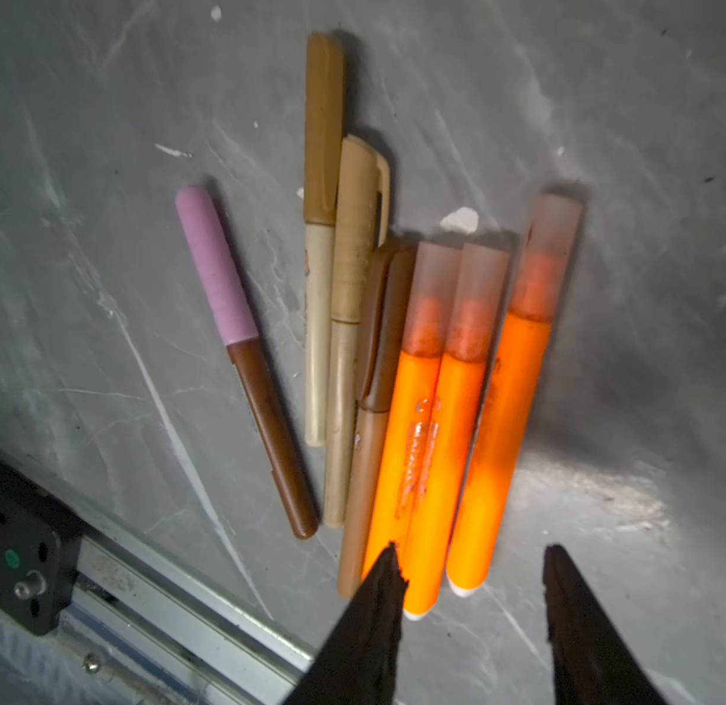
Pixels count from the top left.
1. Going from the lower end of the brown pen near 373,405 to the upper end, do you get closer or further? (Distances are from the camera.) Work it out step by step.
Ends: upper 395,239; lower 348,598
Axis, lower to upper (right, down, forward): (0.12, -0.94, -0.31)
Result: Closer.
